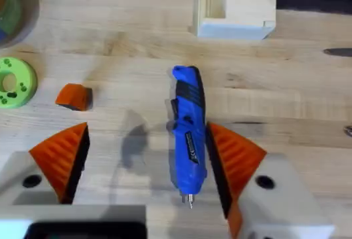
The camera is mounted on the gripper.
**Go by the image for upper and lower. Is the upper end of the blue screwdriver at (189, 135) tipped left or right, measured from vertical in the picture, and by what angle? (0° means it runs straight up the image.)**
0 degrees

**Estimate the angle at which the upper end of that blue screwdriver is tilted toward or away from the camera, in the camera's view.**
Away by 4 degrees

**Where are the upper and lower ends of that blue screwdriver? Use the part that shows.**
(189, 65) and (190, 208)

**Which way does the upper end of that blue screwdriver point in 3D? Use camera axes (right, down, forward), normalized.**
[0.00, -0.99, 0.12]

